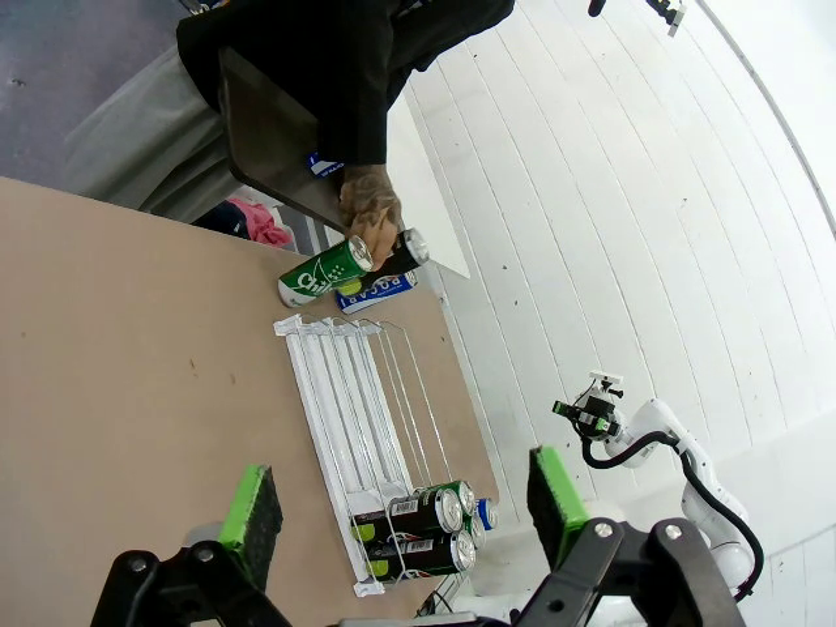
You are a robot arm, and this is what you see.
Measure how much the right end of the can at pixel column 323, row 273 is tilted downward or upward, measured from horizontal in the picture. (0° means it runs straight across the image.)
27 degrees up
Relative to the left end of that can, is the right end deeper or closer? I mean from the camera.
Closer
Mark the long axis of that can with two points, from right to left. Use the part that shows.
column 368, row 250 and column 280, row 296
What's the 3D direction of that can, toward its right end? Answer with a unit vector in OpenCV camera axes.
[0.87, -0.36, -0.34]
